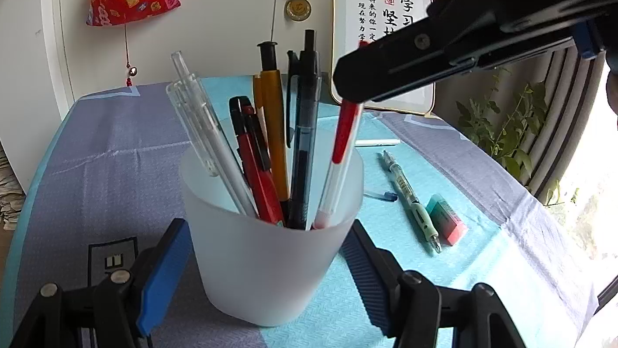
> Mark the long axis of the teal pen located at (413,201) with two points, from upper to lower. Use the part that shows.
(383,150) and (440,253)
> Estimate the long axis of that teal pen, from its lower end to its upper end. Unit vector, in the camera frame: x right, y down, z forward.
(-0.15, -0.63, 0.76)
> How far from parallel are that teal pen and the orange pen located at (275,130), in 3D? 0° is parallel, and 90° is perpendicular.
68 deg
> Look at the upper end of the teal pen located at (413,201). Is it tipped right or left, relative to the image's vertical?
Left
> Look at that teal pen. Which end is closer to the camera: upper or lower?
The lower end
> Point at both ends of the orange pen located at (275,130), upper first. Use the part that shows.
(267,41) and (283,219)
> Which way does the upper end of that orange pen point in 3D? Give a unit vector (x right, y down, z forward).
(-0.05, -0.95, -0.31)
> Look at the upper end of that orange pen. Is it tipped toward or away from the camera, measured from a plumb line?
Away
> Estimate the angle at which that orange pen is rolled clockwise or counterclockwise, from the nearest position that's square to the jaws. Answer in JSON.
{"direction": "counterclockwise", "degrees": 6}
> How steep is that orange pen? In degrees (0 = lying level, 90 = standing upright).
65 deg
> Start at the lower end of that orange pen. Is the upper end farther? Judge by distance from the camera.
No
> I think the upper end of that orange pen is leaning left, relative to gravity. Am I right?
Yes
